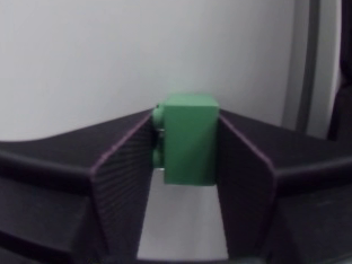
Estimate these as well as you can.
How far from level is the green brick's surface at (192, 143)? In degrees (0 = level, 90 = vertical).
8 deg
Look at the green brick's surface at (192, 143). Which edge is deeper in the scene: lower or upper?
Lower
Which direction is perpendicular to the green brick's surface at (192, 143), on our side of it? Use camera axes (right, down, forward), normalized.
(-0.03, 0.33, -0.94)
